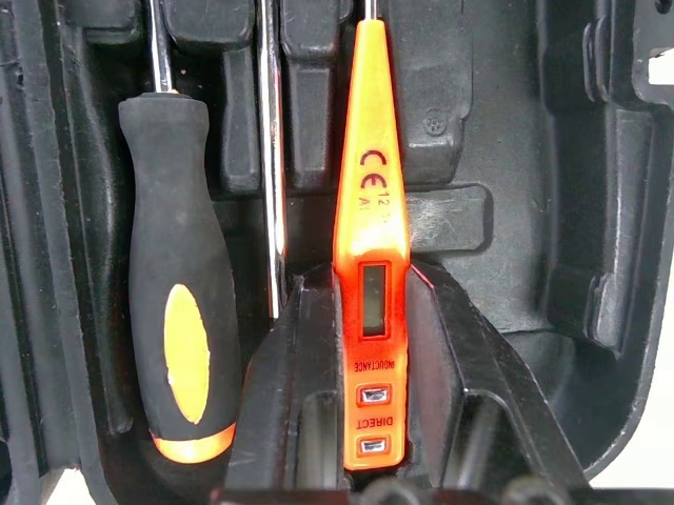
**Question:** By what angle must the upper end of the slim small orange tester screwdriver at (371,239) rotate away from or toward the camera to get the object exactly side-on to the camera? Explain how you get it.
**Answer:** Ends: upper (367,0); lower (373,470)
Axis, lower to upper (right, down, forward): (-0.02, -0.99, -0.12)
Result: Turn it away from the camera by 7 degrees.

